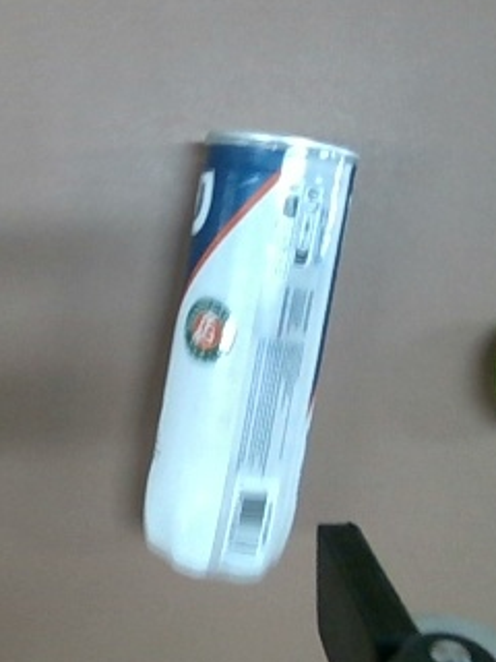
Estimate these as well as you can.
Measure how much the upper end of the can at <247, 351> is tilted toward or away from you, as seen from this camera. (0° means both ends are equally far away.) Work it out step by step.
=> Ends: upper <287, 135>; lower <203, 578>
Axis, lower to upper (right, down, forward): (0.19, -0.97, -0.15)
Result: toward me by 11°
